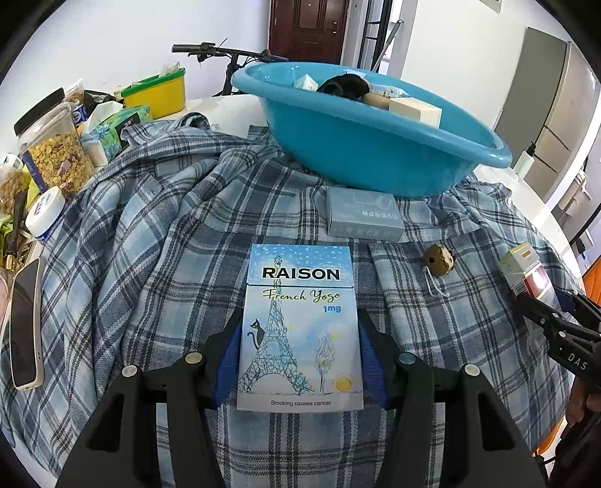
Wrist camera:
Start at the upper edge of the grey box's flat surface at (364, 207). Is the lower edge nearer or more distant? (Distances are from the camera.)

Nearer.

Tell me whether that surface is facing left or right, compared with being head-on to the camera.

Right.

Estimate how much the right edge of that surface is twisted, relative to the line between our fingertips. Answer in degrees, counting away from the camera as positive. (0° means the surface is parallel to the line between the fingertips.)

4

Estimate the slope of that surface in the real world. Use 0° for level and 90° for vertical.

1°.

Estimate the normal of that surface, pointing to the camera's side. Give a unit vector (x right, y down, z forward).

x=0.08, y=-0.61, z=-0.79

